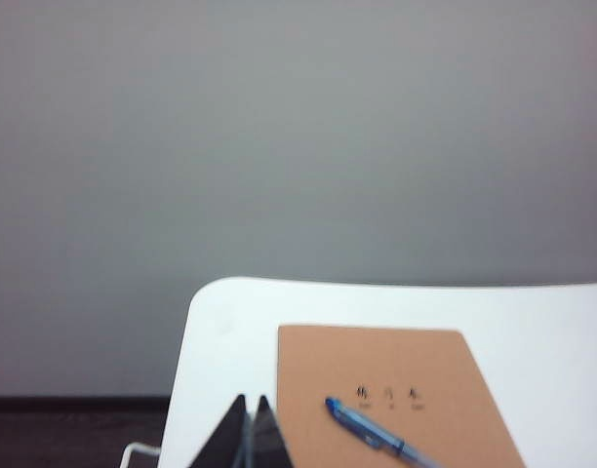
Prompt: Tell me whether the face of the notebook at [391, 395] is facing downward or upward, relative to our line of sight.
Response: upward

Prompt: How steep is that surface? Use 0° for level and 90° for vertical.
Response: 1°

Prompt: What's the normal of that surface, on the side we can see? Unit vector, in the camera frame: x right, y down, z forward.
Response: (0.05, -0.86, -0.50)

